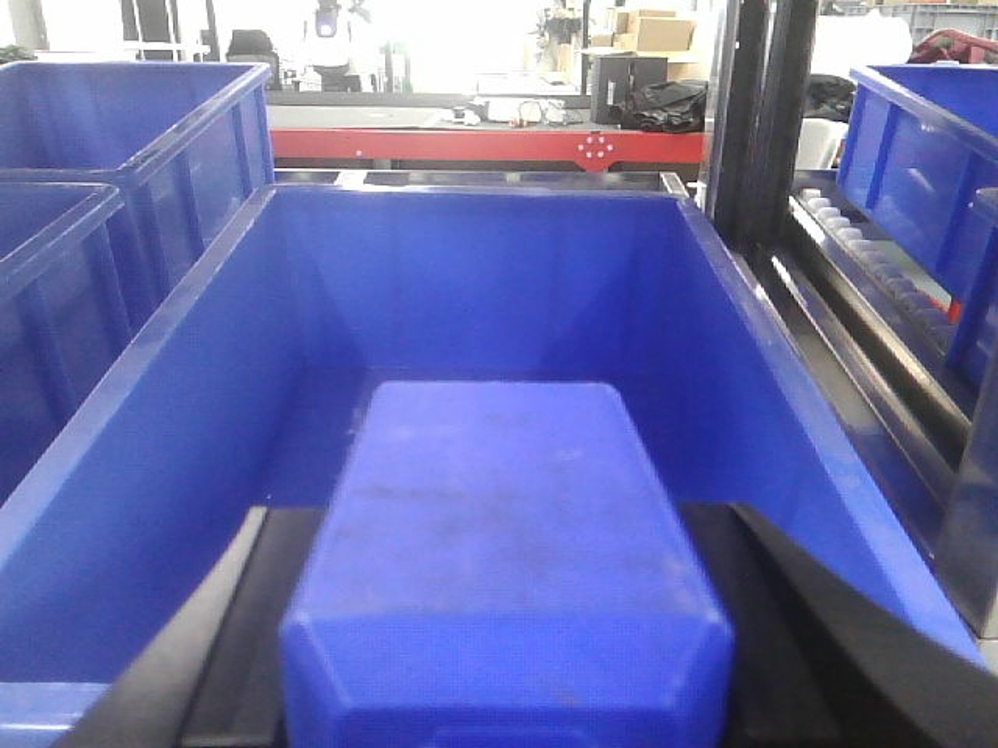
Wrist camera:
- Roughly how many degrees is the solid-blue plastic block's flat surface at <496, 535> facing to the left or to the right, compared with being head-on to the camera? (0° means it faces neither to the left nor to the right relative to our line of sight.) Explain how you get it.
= Normal (right, down, forward): [0.02, -0.90, -0.43]
Result: 2° right.
